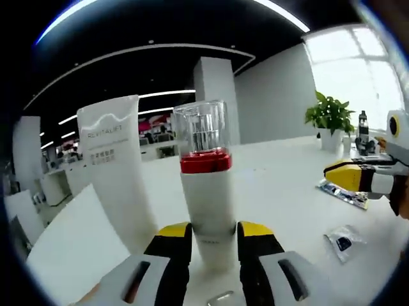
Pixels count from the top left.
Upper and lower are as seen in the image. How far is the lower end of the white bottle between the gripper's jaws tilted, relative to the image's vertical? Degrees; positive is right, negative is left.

7

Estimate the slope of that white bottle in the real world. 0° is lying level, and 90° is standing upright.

88 degrees.

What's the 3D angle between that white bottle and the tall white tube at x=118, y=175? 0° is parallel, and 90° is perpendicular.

3 degrees.

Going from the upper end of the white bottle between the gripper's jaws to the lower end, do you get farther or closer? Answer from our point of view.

Farther.

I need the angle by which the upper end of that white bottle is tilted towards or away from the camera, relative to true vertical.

Away by 2 degrees.

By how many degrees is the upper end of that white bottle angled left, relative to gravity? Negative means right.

-1

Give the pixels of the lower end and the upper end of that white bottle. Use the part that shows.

x=219, y=270 and x=200, y=101

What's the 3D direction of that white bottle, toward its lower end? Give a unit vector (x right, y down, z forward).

x=0.11, y=0.99, z=0.13

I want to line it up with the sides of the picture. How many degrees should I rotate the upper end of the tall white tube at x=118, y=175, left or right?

Turn it right by 11 degrees.

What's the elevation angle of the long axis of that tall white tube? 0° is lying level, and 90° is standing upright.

85 degrees.

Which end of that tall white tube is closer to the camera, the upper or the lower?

Upper.

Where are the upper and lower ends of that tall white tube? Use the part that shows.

x=114, y=96 and x=143, y=251

